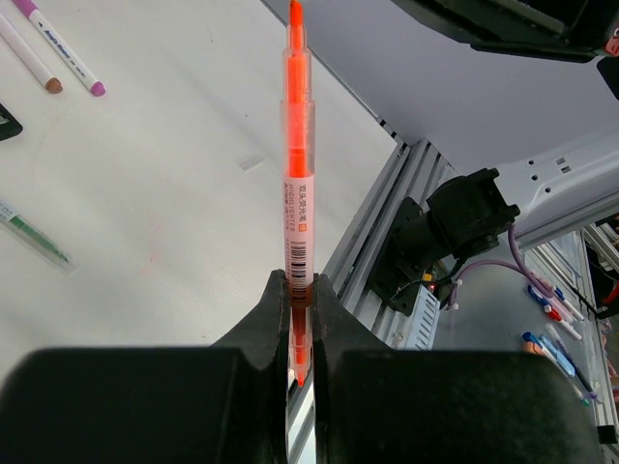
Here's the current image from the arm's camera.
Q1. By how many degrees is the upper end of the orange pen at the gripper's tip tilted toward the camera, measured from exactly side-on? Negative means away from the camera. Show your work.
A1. Ends: upper 298,0; lower 300,385
Axis, lower to upper (right, down, forward): (0.01, -0.91, -0.41)
Result: 25

